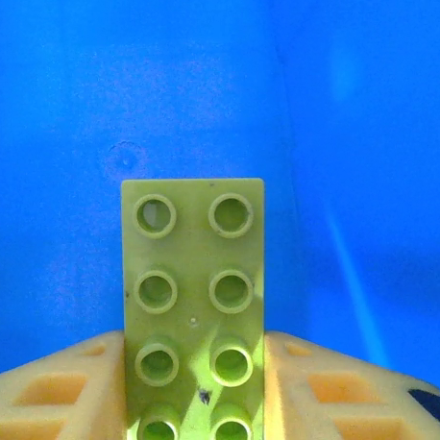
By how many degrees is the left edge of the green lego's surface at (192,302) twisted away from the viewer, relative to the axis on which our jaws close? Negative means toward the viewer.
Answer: 1
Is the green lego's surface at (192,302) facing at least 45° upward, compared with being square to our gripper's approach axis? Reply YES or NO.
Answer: NO
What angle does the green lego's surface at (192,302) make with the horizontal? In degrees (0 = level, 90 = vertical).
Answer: 8°.
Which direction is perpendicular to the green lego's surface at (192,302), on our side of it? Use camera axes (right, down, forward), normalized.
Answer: x=0.05, y=0.04, z=-1.00
